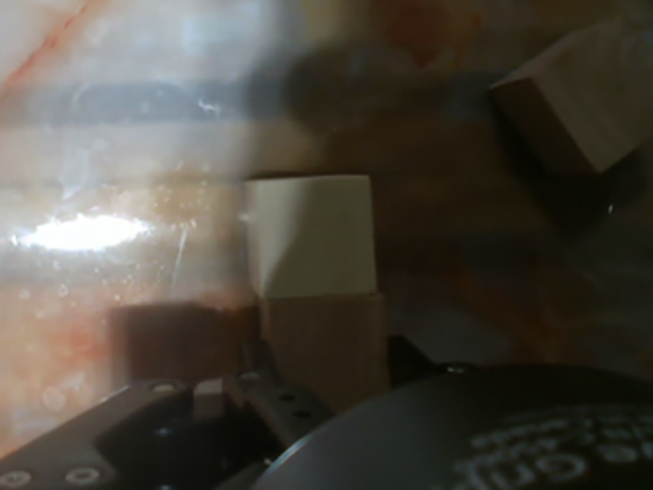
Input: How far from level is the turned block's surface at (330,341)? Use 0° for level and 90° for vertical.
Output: 8°
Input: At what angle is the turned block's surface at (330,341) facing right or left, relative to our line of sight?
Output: 4° right
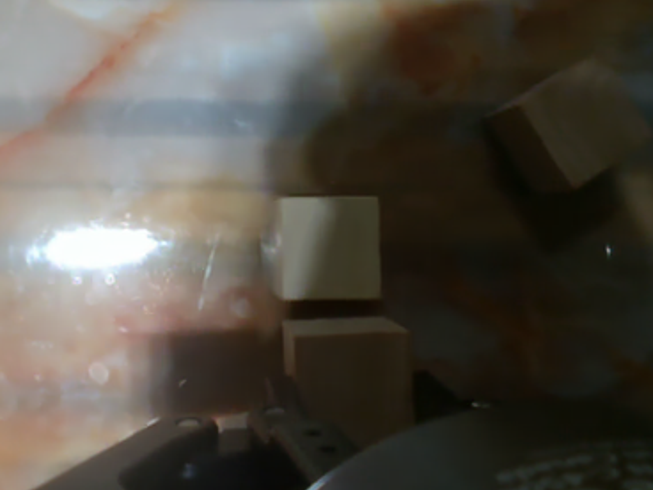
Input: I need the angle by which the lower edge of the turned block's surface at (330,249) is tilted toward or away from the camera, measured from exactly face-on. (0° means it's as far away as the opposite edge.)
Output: 2° away
